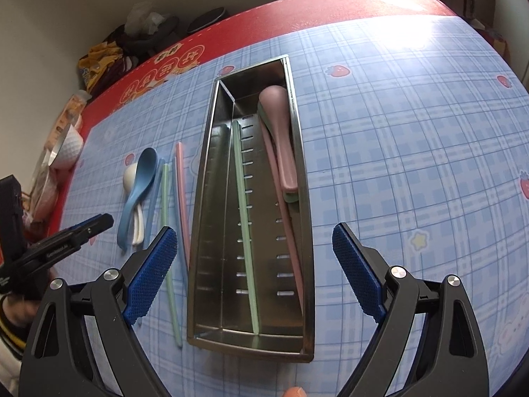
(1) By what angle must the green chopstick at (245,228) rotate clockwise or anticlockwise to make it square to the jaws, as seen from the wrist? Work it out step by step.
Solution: Ends: upper (235,120); lower (256,335)
Axis, lower to upper (right, down, forward): [-0.13, -0.92, 0.38]
Fingers: [-0.05, -0.37, 0.93]
Result: turn it clockwise by 9°
